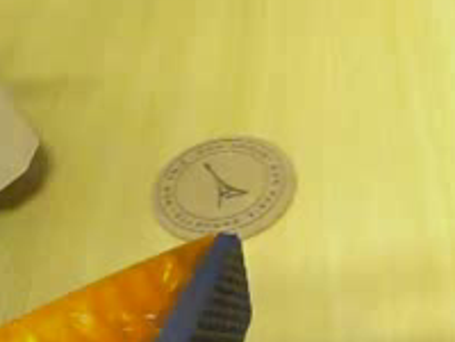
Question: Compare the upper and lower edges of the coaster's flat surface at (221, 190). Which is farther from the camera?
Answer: The upper edge.

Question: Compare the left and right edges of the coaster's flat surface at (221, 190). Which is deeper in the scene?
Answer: The left edge.

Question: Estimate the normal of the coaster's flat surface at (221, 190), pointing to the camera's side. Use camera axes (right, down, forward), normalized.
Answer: (-0.31, -0.62, -0.72)

